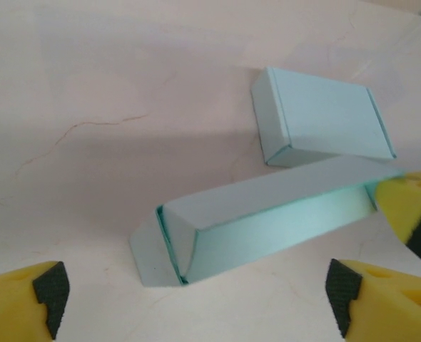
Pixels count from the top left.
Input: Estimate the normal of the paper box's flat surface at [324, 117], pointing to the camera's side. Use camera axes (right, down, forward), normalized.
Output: x=0.37, y=-0.38, z=-0.85
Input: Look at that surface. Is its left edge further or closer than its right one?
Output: Closer
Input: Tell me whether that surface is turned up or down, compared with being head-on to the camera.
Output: Up
